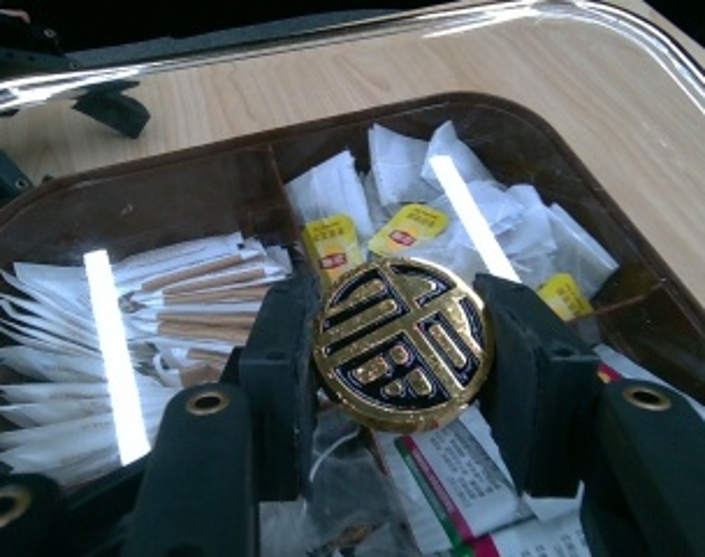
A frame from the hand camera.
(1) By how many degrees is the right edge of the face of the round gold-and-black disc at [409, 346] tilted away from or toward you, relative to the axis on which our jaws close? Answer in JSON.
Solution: {"direction": "toward", "degrees": 6}
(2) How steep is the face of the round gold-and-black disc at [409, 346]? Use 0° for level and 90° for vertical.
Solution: 7 deg
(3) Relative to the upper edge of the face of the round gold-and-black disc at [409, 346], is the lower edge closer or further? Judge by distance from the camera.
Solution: closer
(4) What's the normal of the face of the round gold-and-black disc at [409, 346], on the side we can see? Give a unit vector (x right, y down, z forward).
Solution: (-0.10, -0.58, -0.81)
